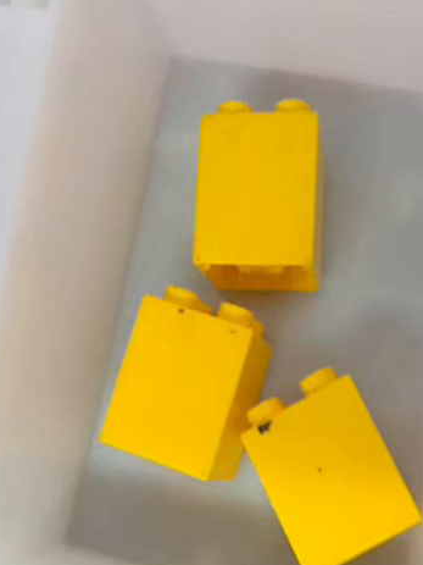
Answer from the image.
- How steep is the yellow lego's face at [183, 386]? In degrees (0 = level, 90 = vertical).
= 1°.
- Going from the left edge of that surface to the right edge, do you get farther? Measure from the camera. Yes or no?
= No.
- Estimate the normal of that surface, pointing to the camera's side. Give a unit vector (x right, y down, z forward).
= x=-0.22, y=-0.22, z=-0.95
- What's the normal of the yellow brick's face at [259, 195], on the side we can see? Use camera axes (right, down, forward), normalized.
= x=-0.22, y=-0.21, z=-0.95
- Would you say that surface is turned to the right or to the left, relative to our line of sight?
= Left.
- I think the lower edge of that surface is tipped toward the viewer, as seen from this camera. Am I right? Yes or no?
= Yes.
